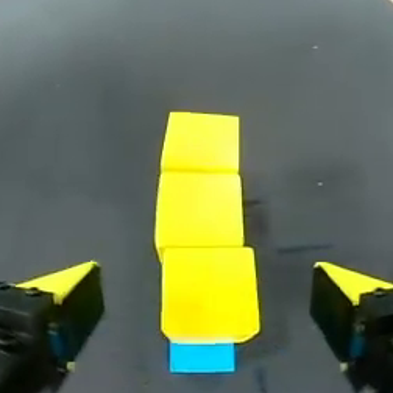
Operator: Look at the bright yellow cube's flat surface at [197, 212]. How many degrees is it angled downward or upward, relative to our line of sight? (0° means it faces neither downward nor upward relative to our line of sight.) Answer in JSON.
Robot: {"direction": "up", "degrees": 25}
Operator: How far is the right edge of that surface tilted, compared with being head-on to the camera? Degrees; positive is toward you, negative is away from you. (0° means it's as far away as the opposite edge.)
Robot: 0
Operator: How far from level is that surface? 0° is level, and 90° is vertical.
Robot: 2°
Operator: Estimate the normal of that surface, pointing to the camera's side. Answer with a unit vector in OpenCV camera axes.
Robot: [-0.01, -0.47, -0.88]
